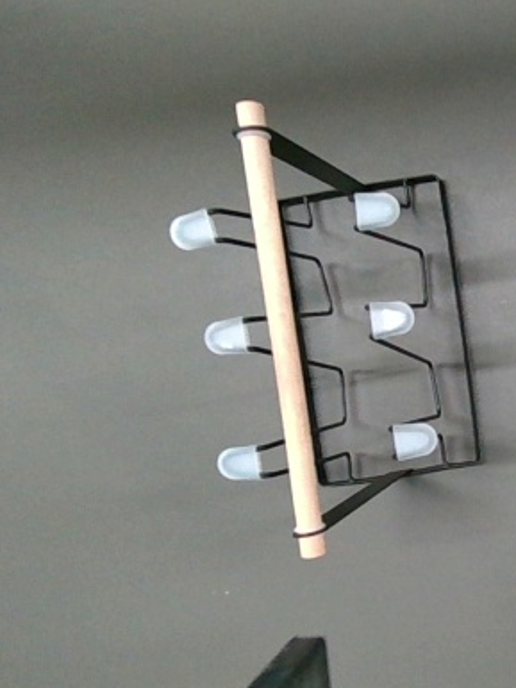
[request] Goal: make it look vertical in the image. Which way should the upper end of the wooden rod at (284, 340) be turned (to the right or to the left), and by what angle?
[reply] Turn it to the right by 8 degrees.
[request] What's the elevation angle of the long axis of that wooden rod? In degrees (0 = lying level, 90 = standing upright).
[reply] 4 degrees.
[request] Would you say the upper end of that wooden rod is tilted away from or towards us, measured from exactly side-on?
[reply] Away from us.
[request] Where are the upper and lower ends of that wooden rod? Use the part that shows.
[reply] (249, 101) and (316, 558)
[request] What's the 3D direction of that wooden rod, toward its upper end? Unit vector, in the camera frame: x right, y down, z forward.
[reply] [-0.11, -0.98, 0.15]
